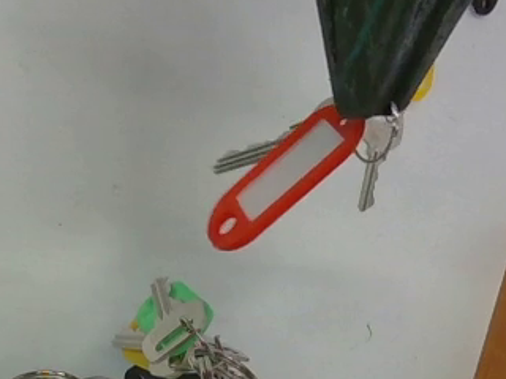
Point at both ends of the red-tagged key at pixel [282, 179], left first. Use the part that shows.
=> [214, 243] and [356, 112]
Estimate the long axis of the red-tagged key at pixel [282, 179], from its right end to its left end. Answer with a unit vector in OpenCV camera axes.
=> (-0.74, 0.67, 0.06)
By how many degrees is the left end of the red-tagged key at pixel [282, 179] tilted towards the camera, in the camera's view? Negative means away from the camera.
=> -1
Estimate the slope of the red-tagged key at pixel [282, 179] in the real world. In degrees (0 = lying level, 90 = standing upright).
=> 24 degrees
